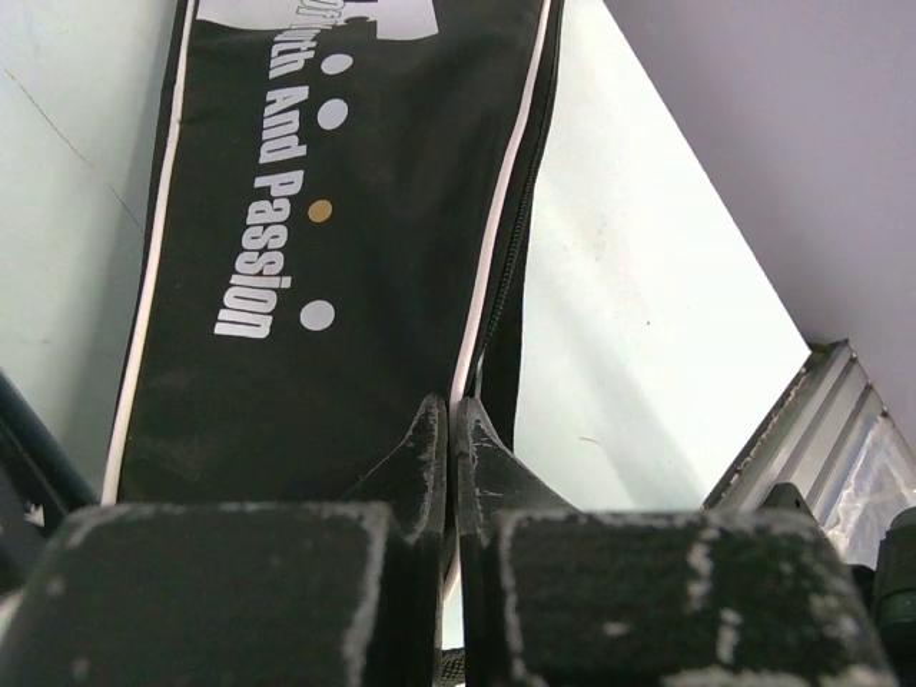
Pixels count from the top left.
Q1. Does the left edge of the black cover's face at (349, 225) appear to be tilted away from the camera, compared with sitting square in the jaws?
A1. Yes

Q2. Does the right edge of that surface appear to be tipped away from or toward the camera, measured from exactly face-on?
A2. Toward

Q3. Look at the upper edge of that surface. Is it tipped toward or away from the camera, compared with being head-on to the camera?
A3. Away

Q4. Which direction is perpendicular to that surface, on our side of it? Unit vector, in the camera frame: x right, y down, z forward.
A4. [-0.20, -0.34, -0.92]

